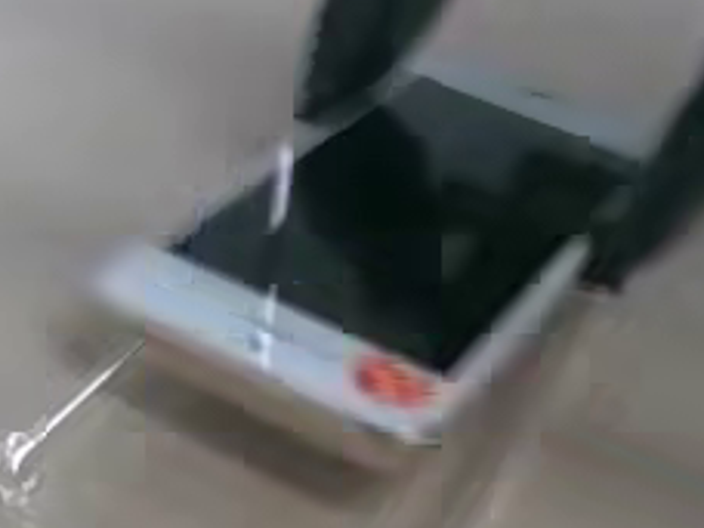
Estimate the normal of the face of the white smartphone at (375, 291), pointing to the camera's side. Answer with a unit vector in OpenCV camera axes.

[0.14, -0.84, -0.53]

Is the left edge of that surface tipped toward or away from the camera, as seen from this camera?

toward

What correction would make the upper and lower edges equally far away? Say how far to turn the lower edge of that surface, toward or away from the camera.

turn it away from the camera by 57 degrees

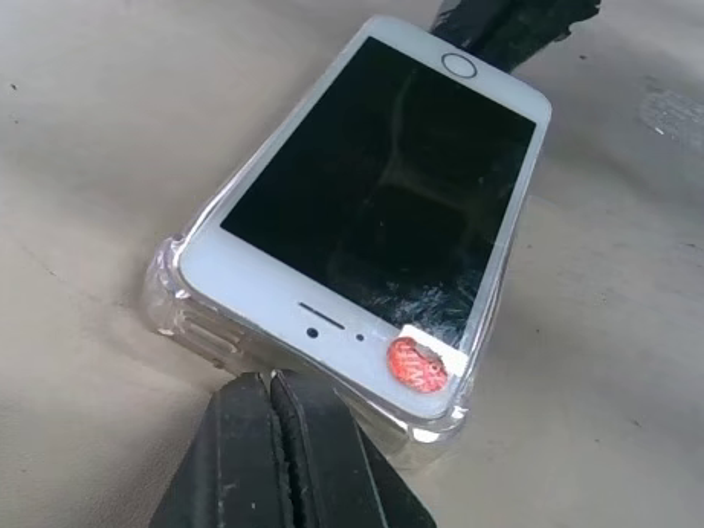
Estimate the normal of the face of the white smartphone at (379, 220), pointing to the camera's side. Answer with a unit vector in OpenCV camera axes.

[0.38, -0.62, -0.69]

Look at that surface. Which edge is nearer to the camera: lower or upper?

lower

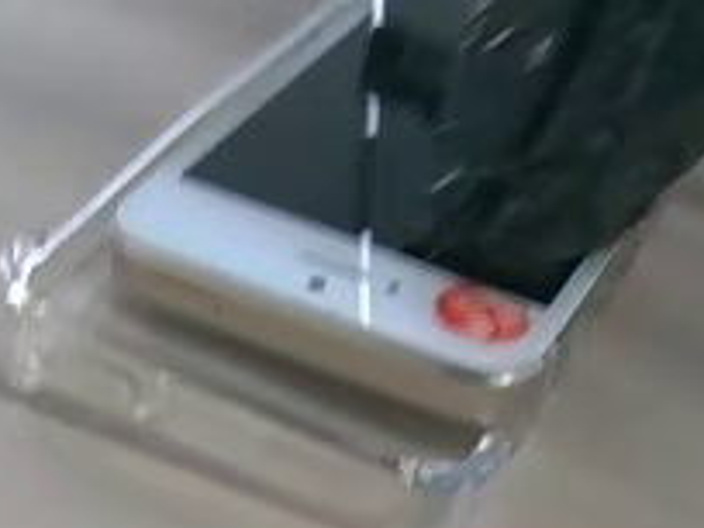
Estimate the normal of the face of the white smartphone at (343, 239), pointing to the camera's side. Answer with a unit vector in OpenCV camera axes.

[0.17, -0.84, -0.52]

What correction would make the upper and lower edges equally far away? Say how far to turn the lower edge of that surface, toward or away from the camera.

turn it away from the camera by 59 degrees

